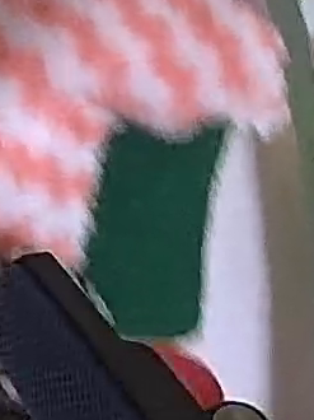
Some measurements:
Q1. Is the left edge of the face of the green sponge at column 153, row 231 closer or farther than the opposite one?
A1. Closer.

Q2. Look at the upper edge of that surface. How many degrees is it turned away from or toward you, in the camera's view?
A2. Away by 5 degrees.

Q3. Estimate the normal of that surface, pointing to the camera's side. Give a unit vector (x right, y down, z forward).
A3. x=0.66, y=-0.09, z=-0.74

